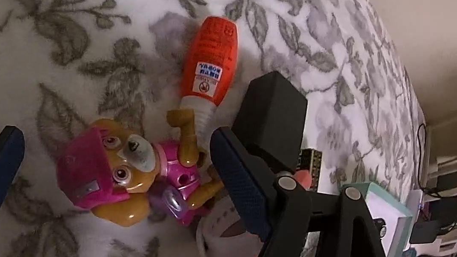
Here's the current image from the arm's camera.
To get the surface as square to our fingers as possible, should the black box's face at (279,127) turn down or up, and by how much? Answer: Turn it 37° down.
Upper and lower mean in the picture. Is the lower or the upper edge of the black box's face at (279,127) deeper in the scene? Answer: The upper edge.
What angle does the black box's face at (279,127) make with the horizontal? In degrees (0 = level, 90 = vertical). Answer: 4°.
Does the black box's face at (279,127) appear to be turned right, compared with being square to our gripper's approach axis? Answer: Yep.
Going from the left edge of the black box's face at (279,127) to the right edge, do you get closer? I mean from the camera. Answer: Nope.
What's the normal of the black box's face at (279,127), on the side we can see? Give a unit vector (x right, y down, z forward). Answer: [0.64, -0.13, -0.76]
